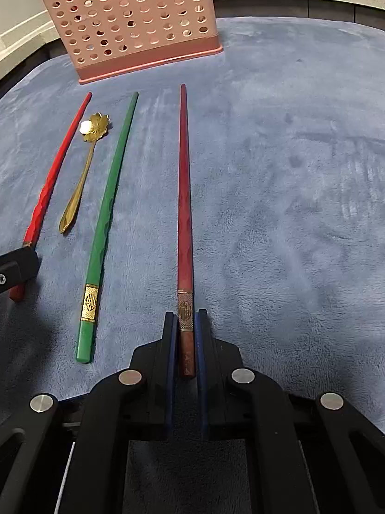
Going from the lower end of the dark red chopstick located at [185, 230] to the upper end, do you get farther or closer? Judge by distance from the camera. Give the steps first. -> Ends: upper [183, 83]; lower [187, 377]
Axis, lower to upper (right, down, forward): x=-0.02, y=-0.86, z=0.51
Result: Farther.
